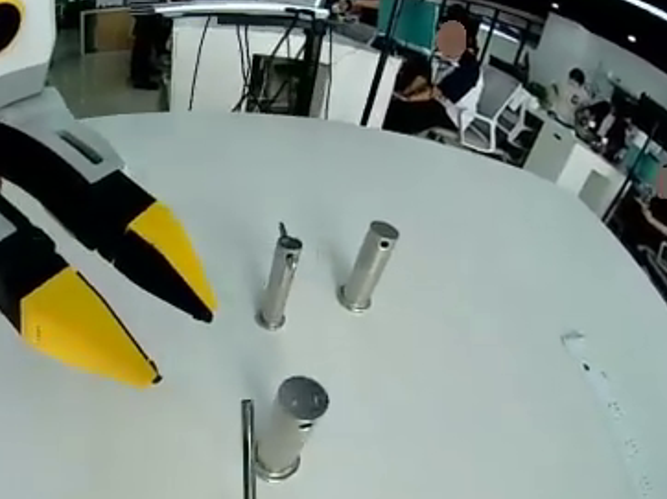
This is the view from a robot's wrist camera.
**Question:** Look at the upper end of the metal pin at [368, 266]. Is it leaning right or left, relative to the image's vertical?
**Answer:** right

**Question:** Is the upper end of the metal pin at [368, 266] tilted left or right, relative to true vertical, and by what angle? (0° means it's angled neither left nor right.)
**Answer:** 0 deg

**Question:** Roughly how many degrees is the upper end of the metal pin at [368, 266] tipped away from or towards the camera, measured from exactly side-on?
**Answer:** towards by 35 deg

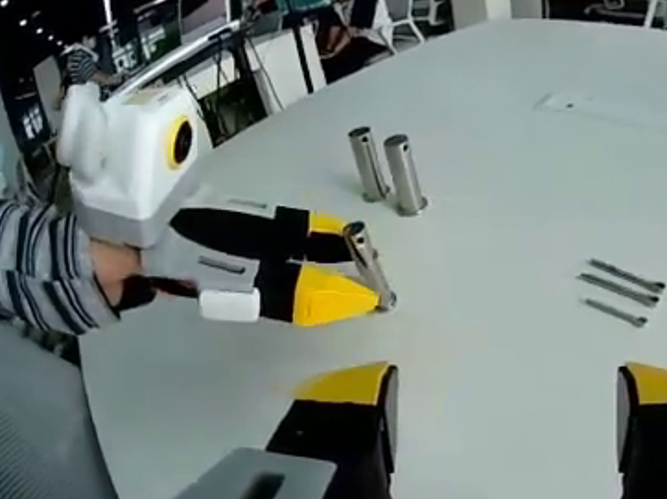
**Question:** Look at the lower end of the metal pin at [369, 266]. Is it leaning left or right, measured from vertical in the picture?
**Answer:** right

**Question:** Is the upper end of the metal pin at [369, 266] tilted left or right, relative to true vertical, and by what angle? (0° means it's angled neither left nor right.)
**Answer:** left by 4 deg

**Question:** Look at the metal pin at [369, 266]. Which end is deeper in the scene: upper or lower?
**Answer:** lower

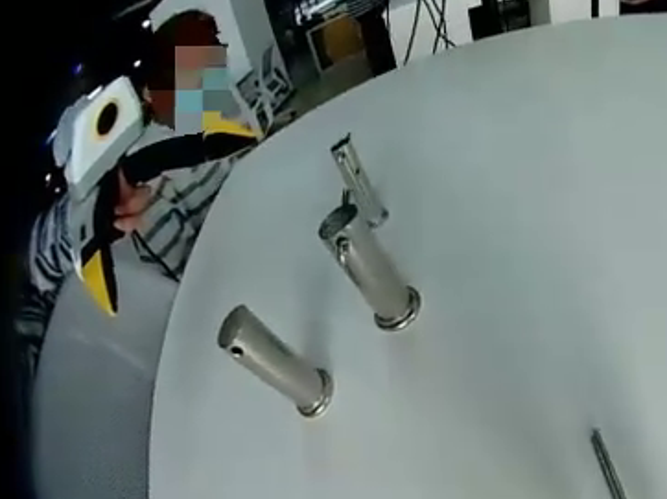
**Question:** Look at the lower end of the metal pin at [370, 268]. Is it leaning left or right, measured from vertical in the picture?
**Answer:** right

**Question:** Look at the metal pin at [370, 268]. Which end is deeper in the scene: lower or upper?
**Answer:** lower

